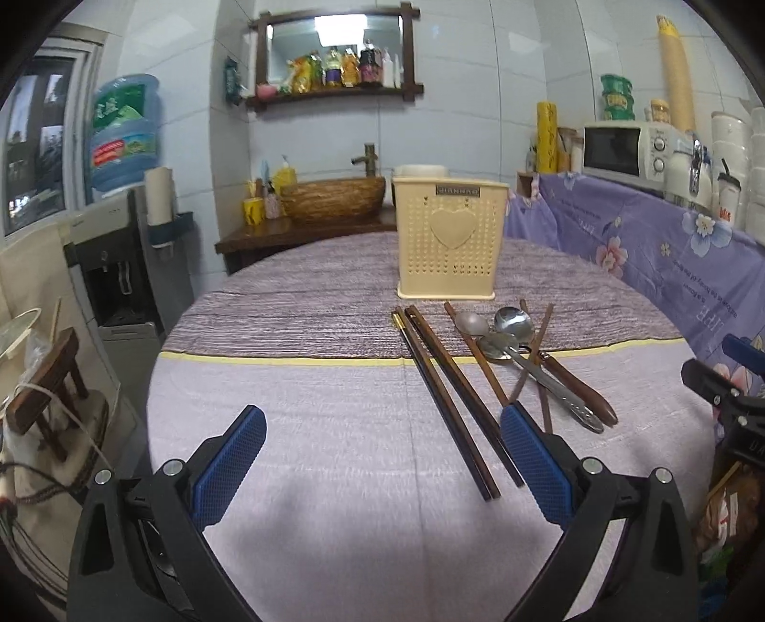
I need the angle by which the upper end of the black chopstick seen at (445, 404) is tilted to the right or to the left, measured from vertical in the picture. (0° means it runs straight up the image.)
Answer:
left by 28°
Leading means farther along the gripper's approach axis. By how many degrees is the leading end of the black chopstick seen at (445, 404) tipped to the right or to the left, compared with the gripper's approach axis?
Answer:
left by 12°
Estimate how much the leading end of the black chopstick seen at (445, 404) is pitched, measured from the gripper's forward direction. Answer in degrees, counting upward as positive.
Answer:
14
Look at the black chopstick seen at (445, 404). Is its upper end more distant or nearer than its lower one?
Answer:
more distant
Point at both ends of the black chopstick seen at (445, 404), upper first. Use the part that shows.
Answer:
(394, 308) and (494, 500)
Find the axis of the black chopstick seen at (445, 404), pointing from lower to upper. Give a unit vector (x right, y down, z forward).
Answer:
[-0.21, -0.46, 0.86]
